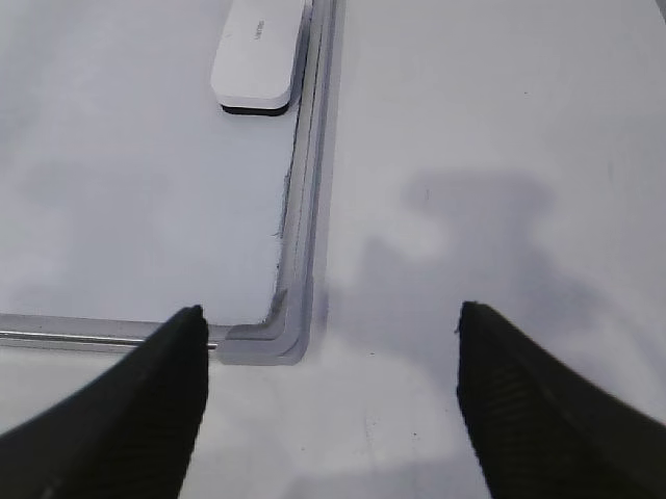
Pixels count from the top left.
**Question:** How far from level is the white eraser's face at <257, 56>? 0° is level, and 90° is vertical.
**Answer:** 4°

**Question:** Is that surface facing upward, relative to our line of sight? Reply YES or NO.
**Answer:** YES

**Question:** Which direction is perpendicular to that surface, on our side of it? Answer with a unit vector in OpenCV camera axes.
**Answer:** [-0.03, -0.44, -0.90]

